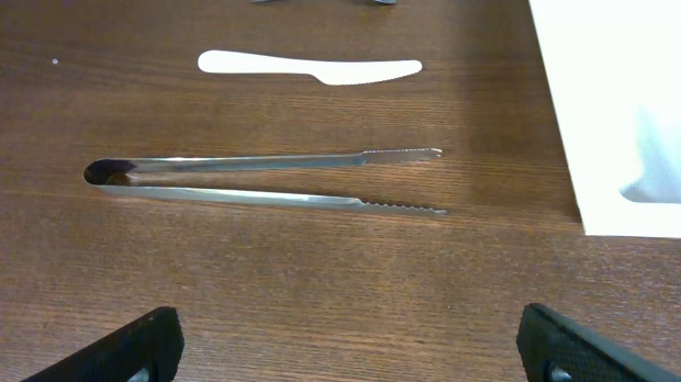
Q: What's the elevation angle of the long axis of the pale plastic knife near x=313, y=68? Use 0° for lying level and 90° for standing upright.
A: 0 degrees.
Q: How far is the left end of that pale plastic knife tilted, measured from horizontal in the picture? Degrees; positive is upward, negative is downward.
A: 4
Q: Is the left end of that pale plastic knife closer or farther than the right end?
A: Farther.
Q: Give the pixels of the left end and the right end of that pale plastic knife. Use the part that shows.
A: x=198, y=60 and x=420, y=76
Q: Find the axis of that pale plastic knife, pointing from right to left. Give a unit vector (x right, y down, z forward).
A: x=-0.97, y=-0.14, z=0.22
